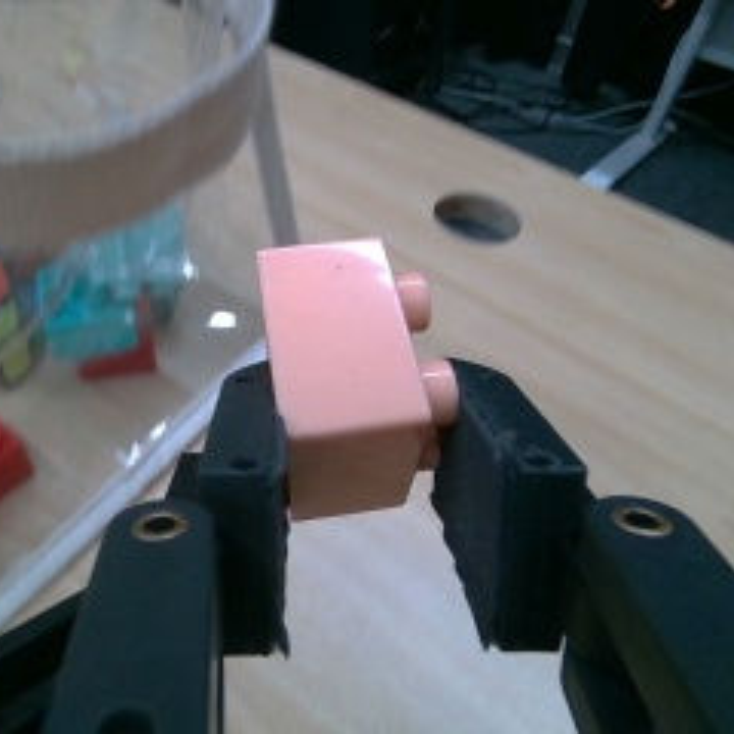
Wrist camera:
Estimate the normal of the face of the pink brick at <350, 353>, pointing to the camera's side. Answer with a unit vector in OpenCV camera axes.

[0.05, -0.47, -0.88]

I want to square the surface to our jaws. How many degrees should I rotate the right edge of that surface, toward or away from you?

Turn it away from me by 2 deg.

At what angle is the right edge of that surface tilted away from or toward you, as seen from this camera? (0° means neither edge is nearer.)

Away by 2 deg.

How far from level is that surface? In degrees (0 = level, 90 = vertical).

15 deg.

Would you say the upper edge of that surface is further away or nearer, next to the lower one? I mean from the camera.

Further away.

